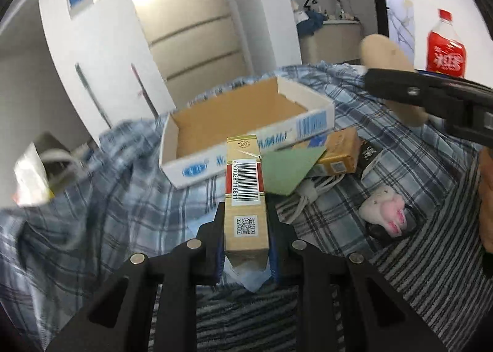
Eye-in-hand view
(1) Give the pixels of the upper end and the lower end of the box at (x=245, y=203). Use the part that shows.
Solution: (x=244, y=135) and (x=247, y=271)
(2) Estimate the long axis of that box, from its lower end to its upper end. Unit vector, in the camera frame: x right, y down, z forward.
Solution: (-0.02, -0.76, 0.66)
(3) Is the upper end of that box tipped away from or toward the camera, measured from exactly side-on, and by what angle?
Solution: 38° away from the camera
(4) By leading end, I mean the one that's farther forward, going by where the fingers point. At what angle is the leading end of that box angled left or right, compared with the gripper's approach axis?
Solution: 1° left
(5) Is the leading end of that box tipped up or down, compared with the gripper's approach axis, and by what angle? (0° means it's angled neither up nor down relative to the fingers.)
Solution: 29° up
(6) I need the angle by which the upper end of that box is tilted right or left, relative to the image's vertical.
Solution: 1° left
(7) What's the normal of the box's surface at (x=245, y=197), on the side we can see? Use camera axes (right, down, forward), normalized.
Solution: (-0.07, -0.67, -0.74)
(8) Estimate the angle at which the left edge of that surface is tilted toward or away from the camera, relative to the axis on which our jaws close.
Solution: 5° away from the camera
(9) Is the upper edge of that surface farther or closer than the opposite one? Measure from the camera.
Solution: farther
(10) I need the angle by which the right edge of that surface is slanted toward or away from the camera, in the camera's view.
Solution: 5° toward the camera
